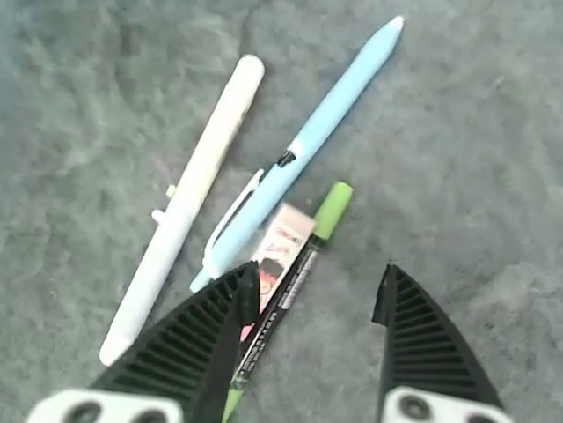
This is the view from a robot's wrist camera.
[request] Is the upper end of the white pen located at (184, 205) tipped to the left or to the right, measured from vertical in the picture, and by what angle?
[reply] 26 deg right.
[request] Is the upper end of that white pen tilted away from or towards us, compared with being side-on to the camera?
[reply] Towards.
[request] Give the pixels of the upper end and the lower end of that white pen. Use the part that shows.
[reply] (256, 57) and (106, 365)
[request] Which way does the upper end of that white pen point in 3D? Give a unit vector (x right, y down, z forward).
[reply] x=0.45, y=-0.89, z=-0.07
